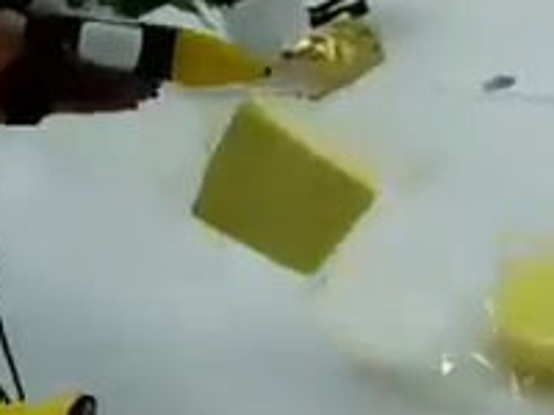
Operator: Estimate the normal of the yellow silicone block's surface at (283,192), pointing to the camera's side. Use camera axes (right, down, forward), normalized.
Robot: x=-0.11, y=0.33, z=-0.94
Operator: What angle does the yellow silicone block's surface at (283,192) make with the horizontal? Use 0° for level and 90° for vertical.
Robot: 76 deg
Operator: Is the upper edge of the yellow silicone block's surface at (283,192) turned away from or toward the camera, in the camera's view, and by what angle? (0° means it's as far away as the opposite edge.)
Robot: Toward by 18 deg
